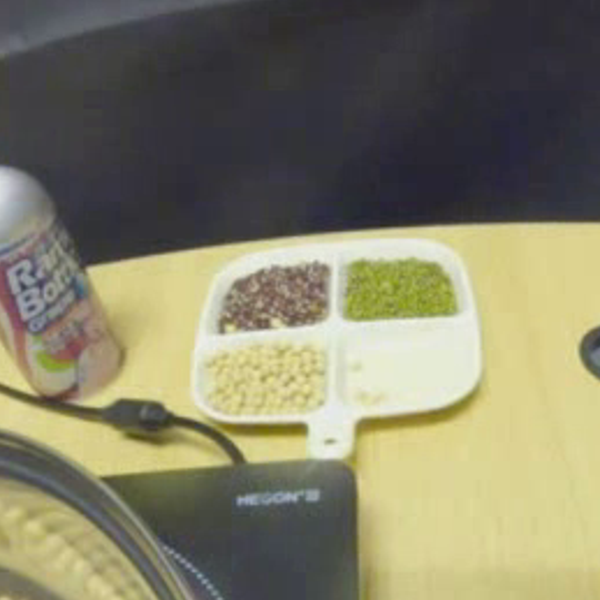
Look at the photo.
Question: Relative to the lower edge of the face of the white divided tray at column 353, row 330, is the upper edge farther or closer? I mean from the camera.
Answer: farther

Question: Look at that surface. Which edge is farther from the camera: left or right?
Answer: left

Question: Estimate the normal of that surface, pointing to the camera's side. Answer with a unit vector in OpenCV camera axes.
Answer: (-0.19, -0.77, -0.61)

